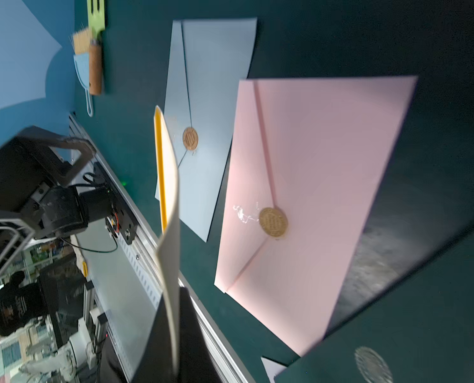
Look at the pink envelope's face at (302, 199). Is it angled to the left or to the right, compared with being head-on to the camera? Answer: To the left.
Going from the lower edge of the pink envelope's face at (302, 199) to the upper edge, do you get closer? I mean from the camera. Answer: Yes.
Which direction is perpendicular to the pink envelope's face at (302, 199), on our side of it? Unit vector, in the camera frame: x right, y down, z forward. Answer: x=-0.57, y=0.23, z=-0.79
